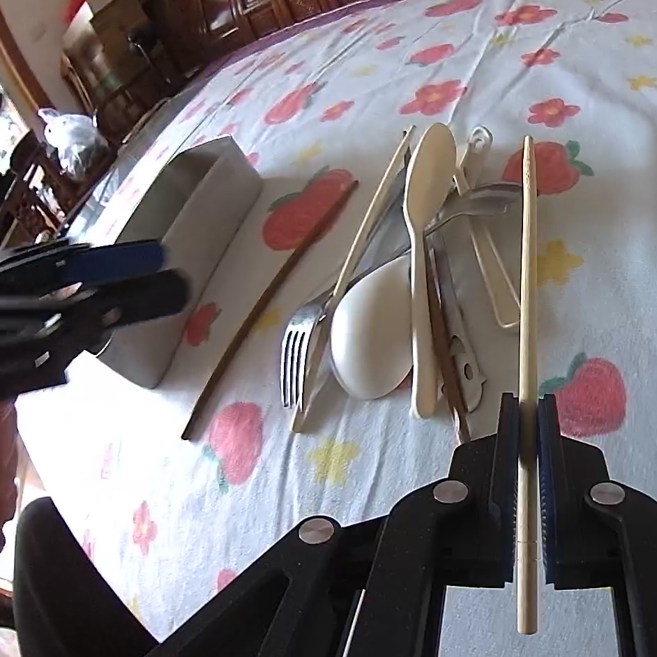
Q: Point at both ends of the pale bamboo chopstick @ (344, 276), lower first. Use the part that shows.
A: (292, 432) and (414, 127)
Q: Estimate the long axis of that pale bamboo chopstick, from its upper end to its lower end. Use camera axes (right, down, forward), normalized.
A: x=-0.33, y=0.88, z=-0.35
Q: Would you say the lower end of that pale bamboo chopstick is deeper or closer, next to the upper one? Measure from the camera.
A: closer
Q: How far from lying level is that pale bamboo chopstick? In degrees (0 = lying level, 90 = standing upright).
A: 0 degrees
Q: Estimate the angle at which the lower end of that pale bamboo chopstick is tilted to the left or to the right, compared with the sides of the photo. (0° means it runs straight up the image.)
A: 22 degrees to the left
